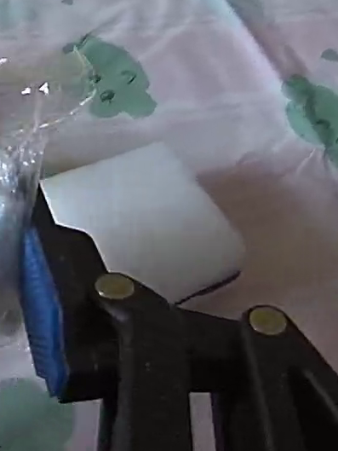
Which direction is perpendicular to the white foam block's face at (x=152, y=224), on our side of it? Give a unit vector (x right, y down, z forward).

x=0.17, y=-0.59, z=-0.79

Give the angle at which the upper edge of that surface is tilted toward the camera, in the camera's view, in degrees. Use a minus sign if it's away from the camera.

-37

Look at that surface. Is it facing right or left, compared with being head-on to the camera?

Right

